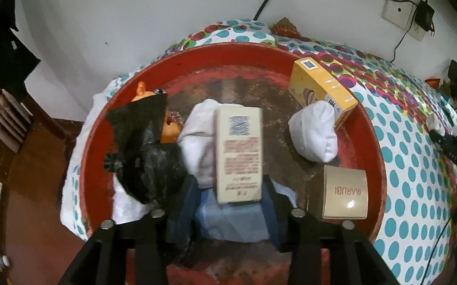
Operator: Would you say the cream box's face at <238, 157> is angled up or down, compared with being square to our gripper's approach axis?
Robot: up
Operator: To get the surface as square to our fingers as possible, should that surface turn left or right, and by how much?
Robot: turn it 4° left
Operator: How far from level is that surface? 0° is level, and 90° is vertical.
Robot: 25°
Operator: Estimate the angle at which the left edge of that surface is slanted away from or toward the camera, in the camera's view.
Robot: 8° toward
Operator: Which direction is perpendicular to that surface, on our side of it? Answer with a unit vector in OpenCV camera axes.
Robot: [0.08, -0.11, -0.99]
